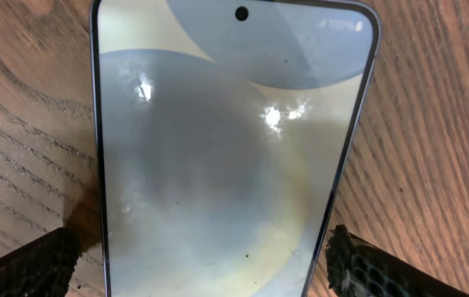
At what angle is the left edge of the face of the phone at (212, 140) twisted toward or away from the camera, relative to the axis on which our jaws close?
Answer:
toward the camera by 3°
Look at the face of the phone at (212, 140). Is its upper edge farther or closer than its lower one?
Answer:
closer
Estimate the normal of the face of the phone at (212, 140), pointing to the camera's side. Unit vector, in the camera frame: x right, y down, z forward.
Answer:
[0.15, 0.34, -0.93]
